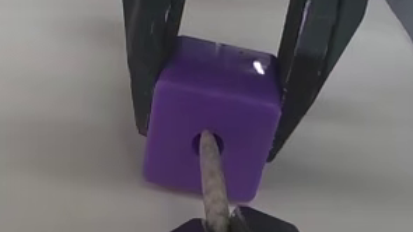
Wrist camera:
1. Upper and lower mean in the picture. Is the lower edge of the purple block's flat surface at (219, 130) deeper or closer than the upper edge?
deeper
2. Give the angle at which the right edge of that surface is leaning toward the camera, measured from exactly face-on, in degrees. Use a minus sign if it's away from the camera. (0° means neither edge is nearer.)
4
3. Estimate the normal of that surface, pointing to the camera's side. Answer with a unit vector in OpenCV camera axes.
[-0.08, 0.44, -0.89]
